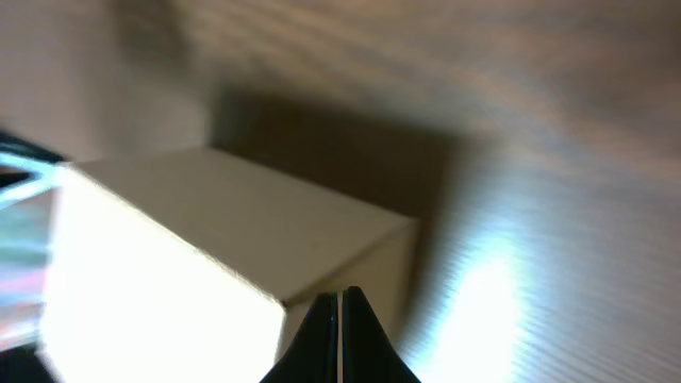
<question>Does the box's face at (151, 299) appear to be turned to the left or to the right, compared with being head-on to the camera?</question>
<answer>left</answer>
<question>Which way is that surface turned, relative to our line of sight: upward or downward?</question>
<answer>down</answer>
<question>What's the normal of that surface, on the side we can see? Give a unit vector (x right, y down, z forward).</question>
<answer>(-0.56, 0.09, -0.83)</answer>
